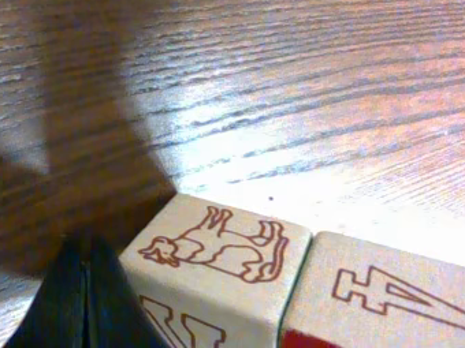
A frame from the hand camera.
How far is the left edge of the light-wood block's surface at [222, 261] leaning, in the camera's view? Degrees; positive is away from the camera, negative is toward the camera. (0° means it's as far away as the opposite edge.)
-3
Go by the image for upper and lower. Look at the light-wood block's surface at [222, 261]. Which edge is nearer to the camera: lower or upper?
lower
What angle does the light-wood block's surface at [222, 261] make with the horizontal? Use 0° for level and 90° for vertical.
86°
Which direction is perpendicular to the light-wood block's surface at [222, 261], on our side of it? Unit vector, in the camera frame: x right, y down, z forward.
[0.03, -0.83, -0.55]
